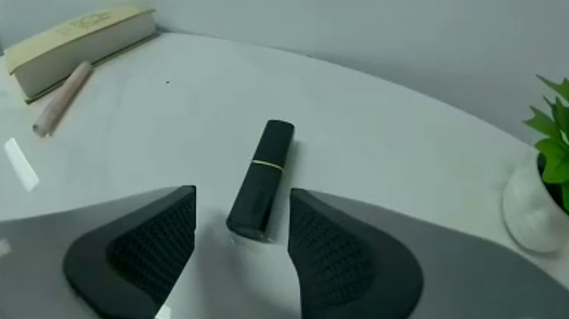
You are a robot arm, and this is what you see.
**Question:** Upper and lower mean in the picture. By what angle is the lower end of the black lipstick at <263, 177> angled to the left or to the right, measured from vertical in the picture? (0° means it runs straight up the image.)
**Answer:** left by 20°

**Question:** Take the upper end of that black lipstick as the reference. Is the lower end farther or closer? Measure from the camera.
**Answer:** closer

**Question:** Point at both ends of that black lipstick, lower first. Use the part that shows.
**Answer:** <241, 235> and <282, 120>

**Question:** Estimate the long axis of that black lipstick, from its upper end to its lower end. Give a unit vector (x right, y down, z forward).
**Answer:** [-0.24, 0.80, -0.55]

